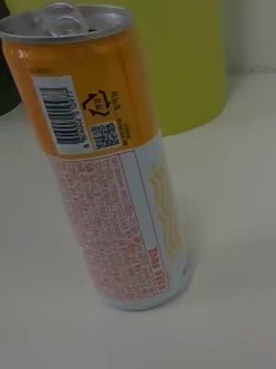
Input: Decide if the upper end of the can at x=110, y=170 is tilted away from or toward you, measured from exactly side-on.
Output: toward
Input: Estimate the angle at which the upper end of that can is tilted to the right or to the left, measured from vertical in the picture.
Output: 18° left
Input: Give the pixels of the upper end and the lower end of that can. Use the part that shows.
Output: x=57, y=3 and x=154, y=306
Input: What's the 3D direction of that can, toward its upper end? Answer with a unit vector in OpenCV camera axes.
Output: (-0.21, -0.86, -0.47)
